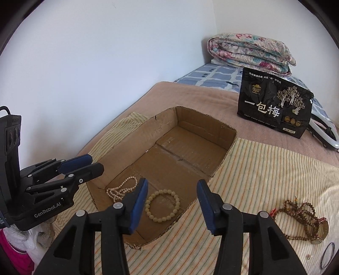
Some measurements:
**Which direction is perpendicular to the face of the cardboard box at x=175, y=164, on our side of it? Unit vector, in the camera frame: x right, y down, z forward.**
(-0.15, -0.71, -0.69)

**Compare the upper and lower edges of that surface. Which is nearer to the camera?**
Lower

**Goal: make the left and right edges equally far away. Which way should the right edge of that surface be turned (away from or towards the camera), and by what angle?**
Turn it away from the camera by 8 degrees

